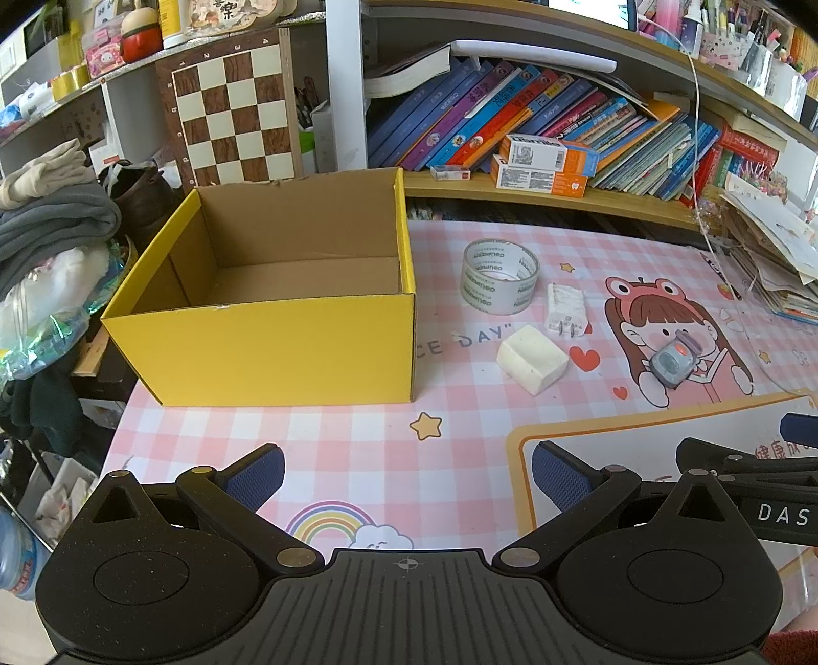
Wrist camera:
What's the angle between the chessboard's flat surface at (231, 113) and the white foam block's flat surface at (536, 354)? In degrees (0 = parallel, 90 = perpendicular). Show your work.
Normal (right, down, forward): [0.04, 0.71, -0.70]
Other normal: [0.01, -0.68, -0.73]
Result: 88°
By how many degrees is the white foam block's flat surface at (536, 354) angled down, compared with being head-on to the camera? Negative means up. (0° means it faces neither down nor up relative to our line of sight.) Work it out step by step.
Normal (right, down, forward): [0.01, -0.68, -0.73]
Result: -41
